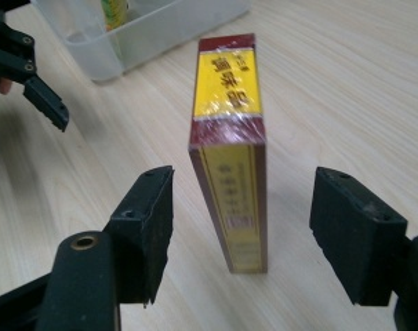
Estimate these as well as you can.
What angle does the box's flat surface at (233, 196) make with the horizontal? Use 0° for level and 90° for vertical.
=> 88 degrees.
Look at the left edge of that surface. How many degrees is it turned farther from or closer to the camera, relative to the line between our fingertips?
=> Farther by 2 degrees.
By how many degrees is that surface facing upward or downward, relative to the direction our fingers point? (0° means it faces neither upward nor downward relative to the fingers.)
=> Down by 33 degrees.
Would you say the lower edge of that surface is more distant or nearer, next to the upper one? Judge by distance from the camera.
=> More distant.
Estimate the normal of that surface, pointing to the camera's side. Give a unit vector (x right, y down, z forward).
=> x=-0.04, y=0.78, z=-0.62
